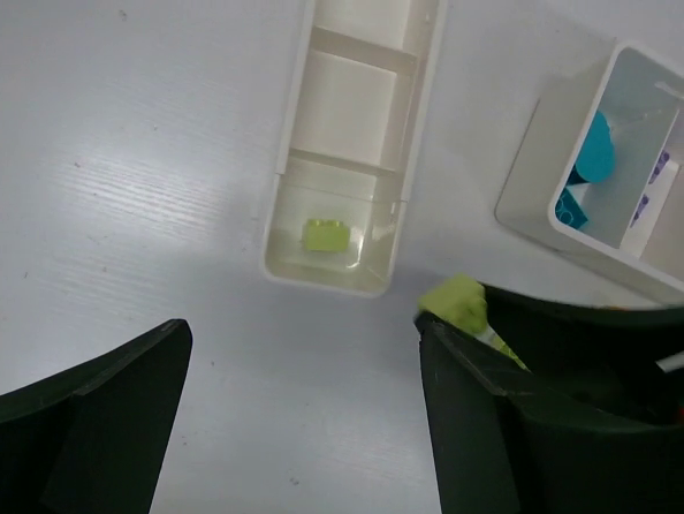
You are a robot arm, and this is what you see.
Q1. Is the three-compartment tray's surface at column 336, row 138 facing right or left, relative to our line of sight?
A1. right

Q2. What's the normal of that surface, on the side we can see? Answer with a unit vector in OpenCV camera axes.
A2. (0.25, 0.07, -0.96)

